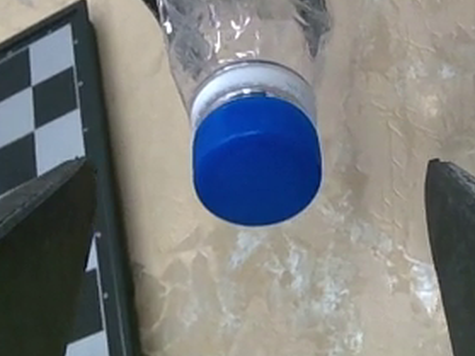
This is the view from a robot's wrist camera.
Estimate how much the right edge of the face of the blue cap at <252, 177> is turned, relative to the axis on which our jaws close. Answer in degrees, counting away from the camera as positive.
2

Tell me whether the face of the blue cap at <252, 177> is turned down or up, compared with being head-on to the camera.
down

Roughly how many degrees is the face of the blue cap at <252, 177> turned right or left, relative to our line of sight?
1° left

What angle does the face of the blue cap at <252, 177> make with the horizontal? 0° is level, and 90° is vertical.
60°

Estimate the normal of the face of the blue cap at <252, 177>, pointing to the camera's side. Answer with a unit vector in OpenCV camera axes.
[-0.03, 0.62, -0.79]

